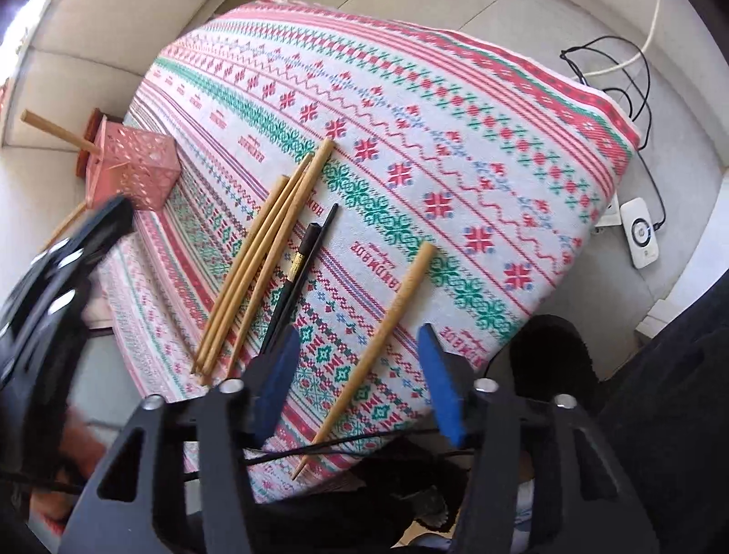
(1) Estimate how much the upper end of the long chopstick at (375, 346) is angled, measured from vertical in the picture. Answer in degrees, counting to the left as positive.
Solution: -30
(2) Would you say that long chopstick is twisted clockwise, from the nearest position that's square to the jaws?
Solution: Yes.
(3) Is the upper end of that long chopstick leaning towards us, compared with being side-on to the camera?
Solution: Yes.
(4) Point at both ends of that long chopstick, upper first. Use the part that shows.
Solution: (431, 244) and (314, 445)
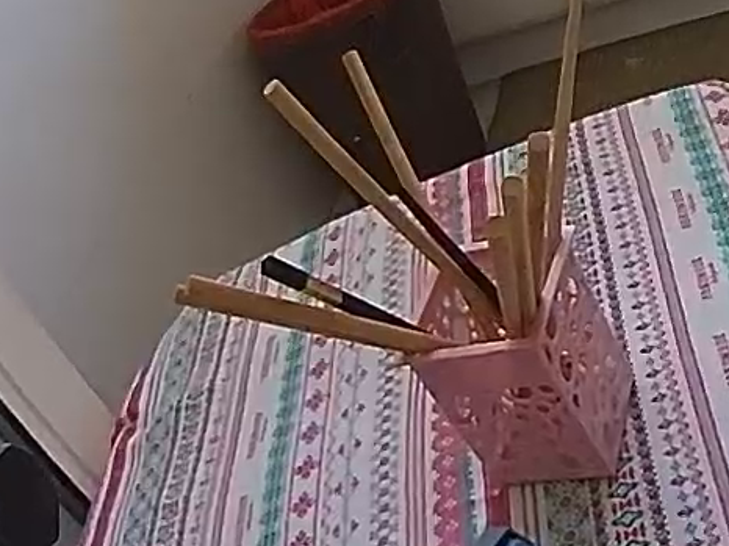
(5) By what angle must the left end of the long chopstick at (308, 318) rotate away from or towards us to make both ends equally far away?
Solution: Turn it away from us by 24 deg.
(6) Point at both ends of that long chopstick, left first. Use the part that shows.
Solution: (176, 287) and (441, 347)
